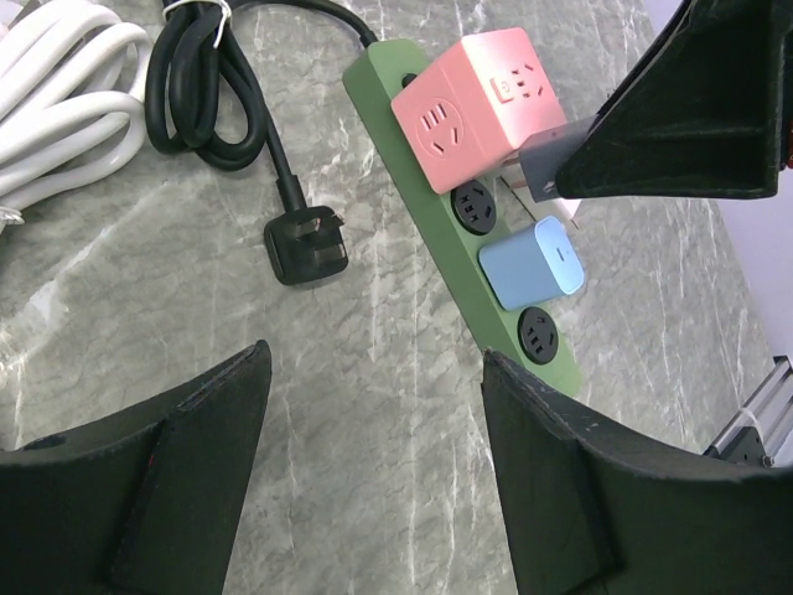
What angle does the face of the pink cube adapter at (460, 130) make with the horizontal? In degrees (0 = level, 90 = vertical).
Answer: 89°
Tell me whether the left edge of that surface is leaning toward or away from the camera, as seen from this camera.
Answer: away
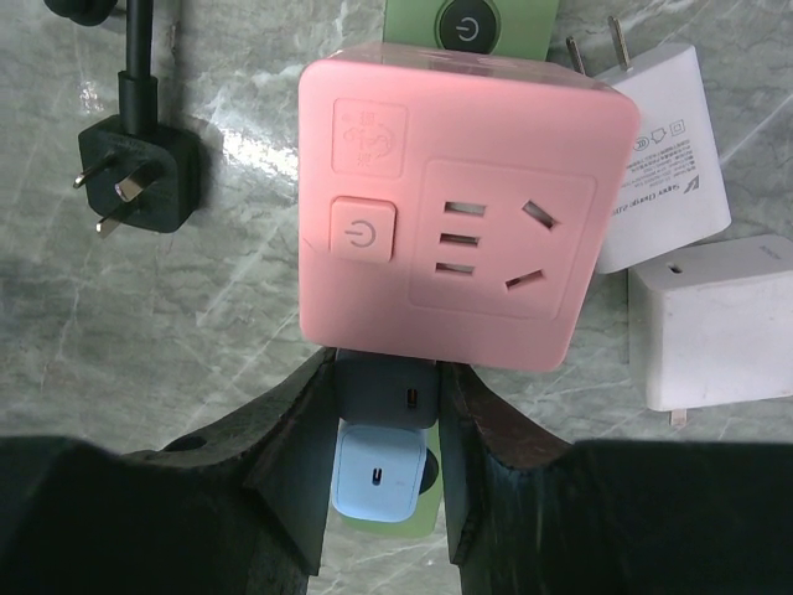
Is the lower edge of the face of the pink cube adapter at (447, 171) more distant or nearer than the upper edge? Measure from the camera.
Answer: more distant
